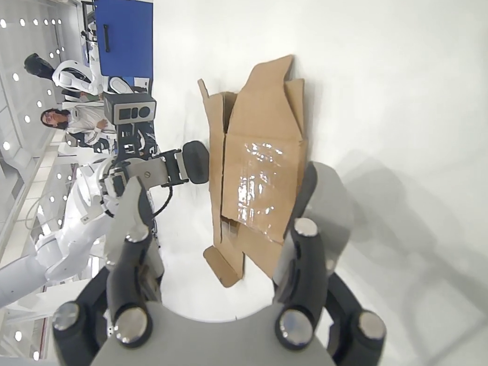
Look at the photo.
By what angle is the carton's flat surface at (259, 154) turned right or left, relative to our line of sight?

47 deg left

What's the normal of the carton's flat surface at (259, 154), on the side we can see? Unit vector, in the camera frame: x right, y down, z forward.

[-0.77, 0.10, -0.63]

